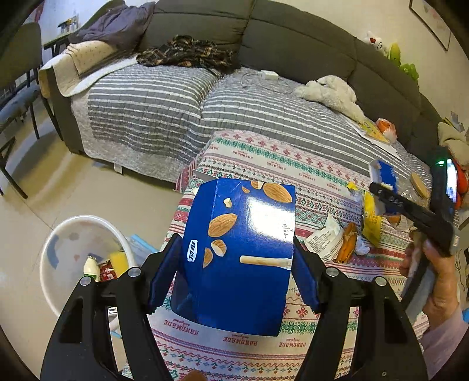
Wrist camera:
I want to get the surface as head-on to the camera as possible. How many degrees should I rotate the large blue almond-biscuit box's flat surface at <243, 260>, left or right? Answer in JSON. {"turn": "none", "degrees": 0}
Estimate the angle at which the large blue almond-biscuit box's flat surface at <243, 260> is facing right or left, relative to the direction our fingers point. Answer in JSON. {"direction": "left", "degrees": 5}
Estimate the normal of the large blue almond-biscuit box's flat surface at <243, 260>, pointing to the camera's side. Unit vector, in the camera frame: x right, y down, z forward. (-0.05, -0.46, -0.89)
